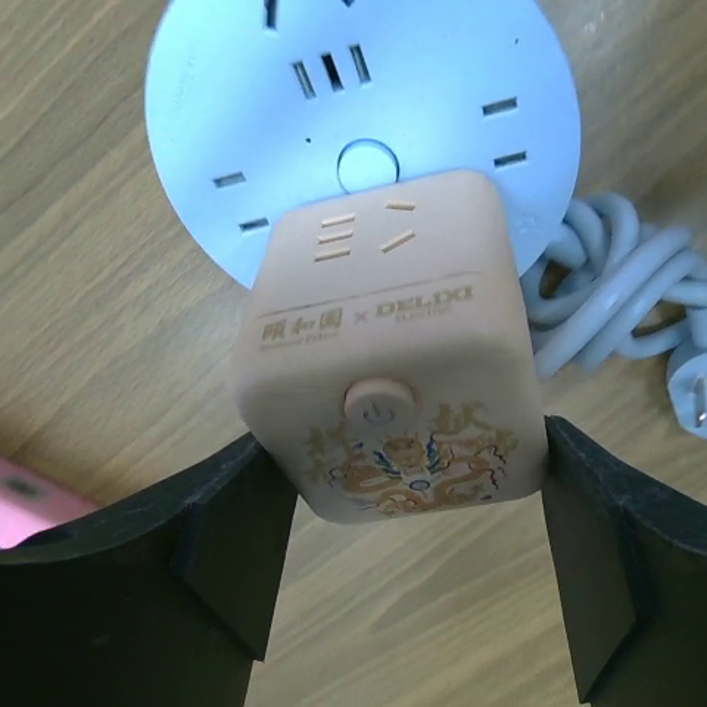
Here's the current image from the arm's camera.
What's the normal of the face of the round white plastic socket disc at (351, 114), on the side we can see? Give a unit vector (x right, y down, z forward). [-0.08, 0.64, -0.76]
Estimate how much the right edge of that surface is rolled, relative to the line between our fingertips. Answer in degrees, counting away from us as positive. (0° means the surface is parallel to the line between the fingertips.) 2
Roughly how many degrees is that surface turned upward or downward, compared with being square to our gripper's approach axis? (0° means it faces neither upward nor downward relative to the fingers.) Up by 10°
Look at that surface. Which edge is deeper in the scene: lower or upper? Lower
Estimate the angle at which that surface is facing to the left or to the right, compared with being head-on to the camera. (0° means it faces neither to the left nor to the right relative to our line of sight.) Left by 5°
